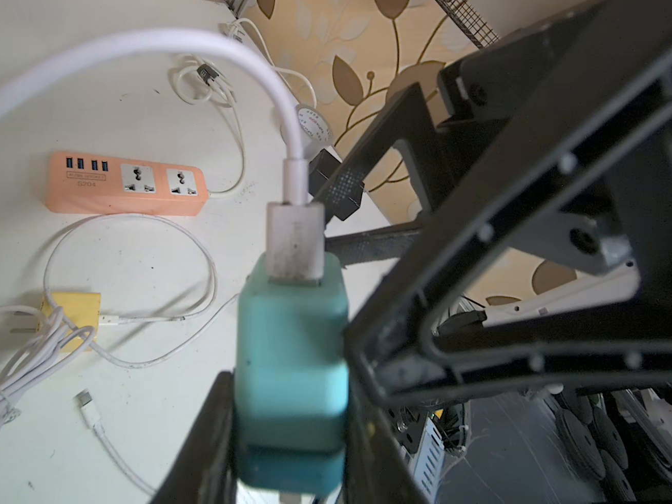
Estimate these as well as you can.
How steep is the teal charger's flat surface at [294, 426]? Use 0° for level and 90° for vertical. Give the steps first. Normal (right, down, forward): [0.10, 0.19, -0.98]
Up: [0.65, -0.45, -0.61]
Result: 54 degrees
